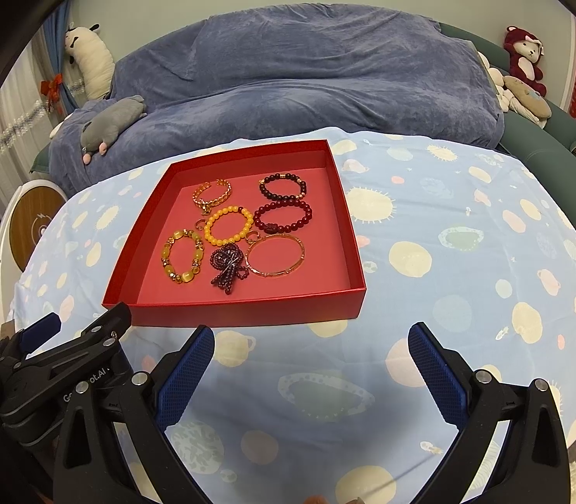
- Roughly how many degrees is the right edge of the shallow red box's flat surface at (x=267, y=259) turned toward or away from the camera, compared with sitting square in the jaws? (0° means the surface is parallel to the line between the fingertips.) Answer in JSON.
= {"direction": "toward", "degrees": 3}
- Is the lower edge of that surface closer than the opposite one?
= Yes
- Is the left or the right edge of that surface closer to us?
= The right edge
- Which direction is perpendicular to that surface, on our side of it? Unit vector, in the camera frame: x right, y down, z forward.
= (-0.12, -0.62, -0.78)
